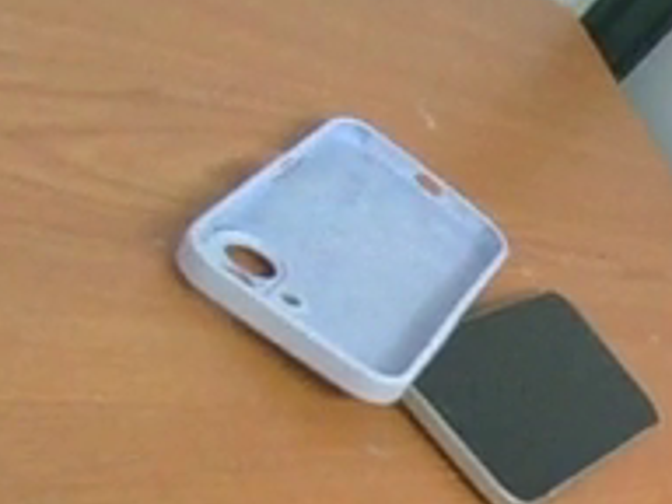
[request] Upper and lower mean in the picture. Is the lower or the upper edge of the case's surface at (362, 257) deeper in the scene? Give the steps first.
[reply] Normal (right, down, forward): [0.47, -0.70, -0.54]
Result: upper
